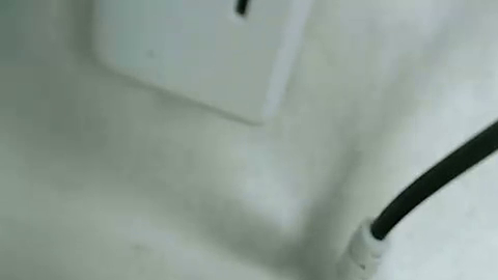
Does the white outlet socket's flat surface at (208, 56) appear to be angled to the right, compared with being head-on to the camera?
no
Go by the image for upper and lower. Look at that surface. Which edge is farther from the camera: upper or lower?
lower
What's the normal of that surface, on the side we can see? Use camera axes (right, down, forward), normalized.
x=-0.22, y=0.43, z=-0.88
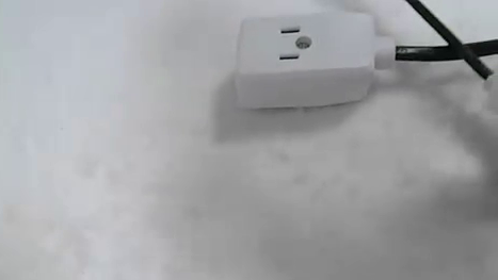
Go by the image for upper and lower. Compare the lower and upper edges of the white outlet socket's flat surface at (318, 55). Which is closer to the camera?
lower
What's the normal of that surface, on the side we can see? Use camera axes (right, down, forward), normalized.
x=-0.10, y=-0.51, z=-0.85
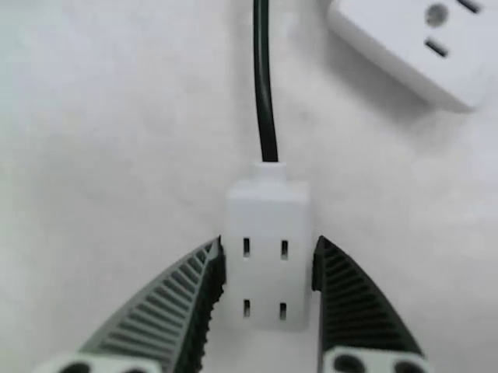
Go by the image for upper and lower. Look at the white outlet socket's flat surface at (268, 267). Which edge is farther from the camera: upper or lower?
lower
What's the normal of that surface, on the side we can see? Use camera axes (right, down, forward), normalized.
x=-0.18, y=0.22, z=-0.96
